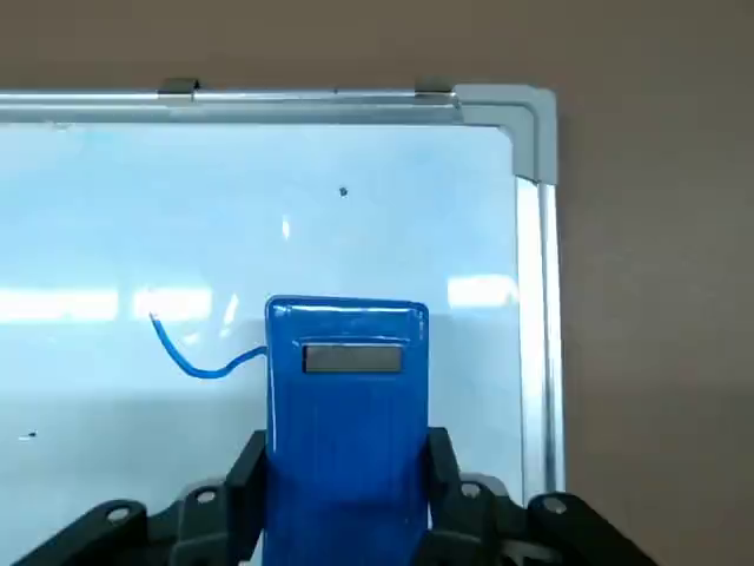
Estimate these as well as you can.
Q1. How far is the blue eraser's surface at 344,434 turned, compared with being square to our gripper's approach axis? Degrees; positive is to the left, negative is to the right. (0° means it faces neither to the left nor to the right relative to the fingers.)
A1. -6

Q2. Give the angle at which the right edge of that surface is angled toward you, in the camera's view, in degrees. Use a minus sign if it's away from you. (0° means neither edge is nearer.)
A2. -2

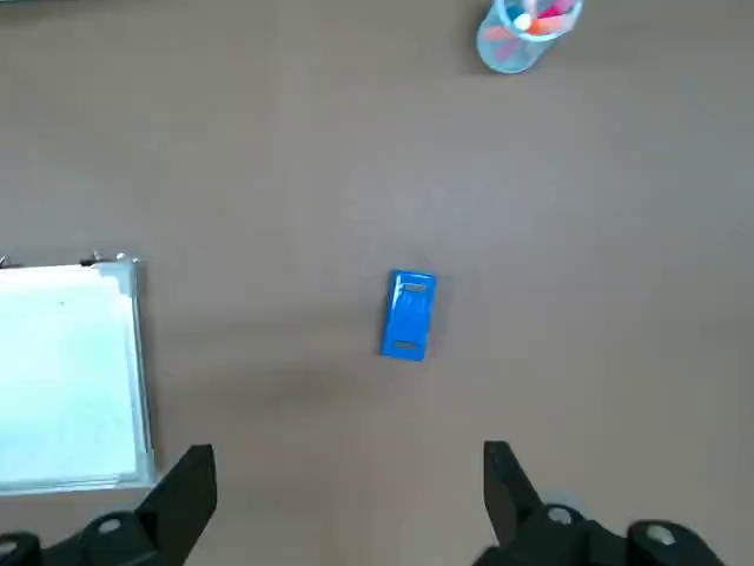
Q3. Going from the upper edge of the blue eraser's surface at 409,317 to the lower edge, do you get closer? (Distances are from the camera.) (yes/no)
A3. No

